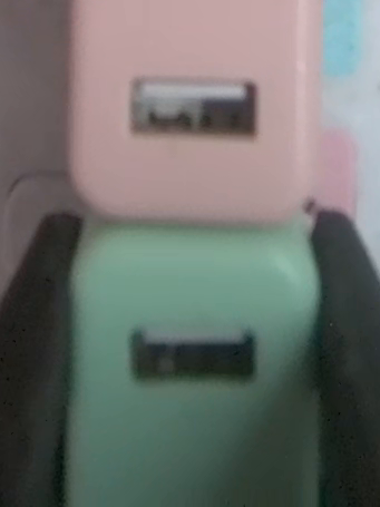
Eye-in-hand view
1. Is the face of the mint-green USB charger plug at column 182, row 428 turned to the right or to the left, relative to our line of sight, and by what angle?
Left by 2°
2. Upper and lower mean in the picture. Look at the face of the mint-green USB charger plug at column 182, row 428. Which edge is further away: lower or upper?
Lower
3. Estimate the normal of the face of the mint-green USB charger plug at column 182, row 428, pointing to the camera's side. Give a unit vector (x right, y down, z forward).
(-0.01, 0.45, -0.89)
